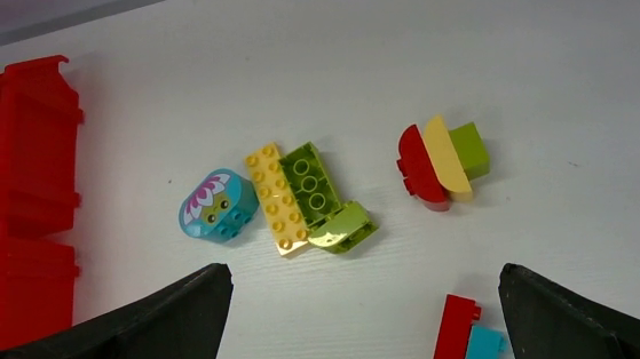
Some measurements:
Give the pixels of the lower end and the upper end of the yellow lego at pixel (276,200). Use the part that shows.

(297,251) and (256,147)

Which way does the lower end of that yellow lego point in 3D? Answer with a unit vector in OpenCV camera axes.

[0.37, 0.84, -0.40]

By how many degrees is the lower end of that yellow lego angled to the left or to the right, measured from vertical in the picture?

right by 22°

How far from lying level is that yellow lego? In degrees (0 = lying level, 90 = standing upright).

0°

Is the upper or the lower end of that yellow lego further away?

upper

